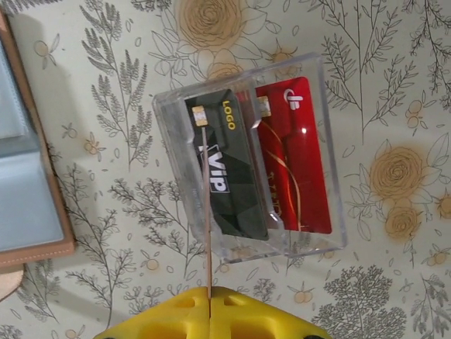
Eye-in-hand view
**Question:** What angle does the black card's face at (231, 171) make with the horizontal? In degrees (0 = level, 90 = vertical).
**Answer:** 45°

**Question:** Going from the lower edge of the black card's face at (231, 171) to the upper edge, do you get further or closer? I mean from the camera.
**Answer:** closer

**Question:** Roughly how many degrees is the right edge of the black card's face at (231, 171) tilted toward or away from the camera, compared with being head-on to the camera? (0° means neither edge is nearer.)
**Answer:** 37° toward

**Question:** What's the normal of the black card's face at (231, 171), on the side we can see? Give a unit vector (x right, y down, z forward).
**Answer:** [-0.58, 0.33, -0.75]

